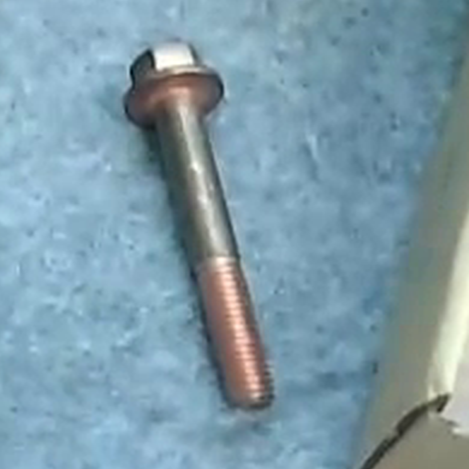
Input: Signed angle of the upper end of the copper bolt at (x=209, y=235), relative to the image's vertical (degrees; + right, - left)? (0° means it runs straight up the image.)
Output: -15
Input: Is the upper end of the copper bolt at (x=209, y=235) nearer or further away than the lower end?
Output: further away
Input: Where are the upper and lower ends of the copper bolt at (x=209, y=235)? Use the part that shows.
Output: (x=160, y=45) and (x=255, y=409)
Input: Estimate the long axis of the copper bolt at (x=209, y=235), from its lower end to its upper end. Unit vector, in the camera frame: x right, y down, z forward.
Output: x=-0.24, y=-0.89, z=0.38
